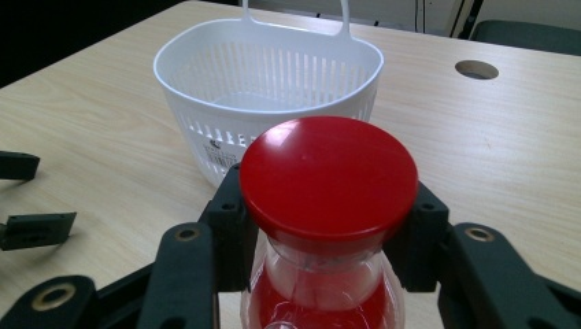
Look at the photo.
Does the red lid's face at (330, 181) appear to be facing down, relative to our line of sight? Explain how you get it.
Normal (right, down, forward): x=0.00, y=-0.75, z=-0.67
Result: no
